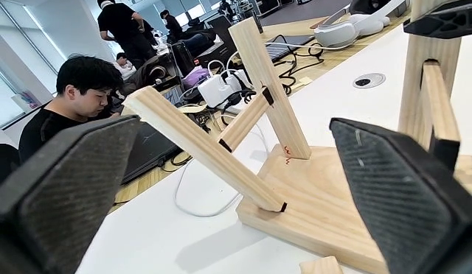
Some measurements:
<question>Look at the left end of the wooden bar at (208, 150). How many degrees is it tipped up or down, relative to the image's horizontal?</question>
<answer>39° up</answer>
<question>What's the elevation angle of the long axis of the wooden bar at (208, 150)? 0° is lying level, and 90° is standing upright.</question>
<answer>76°</answer>
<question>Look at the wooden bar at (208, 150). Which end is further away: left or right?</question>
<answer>Right</answer>
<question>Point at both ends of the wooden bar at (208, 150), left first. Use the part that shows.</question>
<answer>(134, 90) and (281, 211)</answer>
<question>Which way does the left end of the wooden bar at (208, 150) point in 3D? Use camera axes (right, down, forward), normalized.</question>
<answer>x=-0.60, y=-0.57, z=-0.56</answer>
